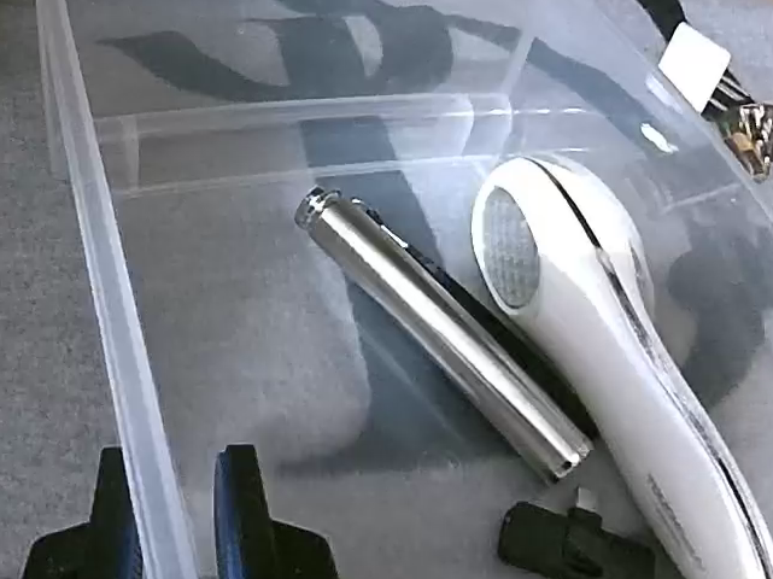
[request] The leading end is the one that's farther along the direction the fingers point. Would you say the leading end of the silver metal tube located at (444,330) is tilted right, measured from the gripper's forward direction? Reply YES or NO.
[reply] NO
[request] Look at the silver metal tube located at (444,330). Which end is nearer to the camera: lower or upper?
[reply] Lower.
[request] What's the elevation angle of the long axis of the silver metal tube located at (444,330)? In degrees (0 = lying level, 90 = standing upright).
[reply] 2 degrees.
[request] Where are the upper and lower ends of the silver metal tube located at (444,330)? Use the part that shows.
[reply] (309,194) and (573,471)
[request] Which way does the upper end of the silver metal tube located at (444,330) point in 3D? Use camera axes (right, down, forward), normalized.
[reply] (-0.67, -0.69, 0.28)
